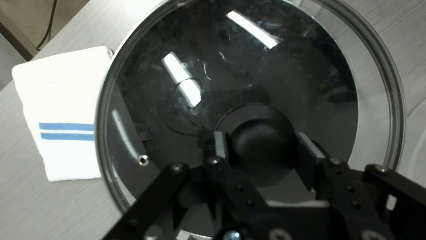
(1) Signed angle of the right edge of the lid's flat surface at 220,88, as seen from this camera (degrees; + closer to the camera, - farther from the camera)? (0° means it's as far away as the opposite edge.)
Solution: -1
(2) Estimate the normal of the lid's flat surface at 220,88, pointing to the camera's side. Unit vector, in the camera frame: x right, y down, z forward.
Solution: x=-0.01, y=0.11, z=-0.99
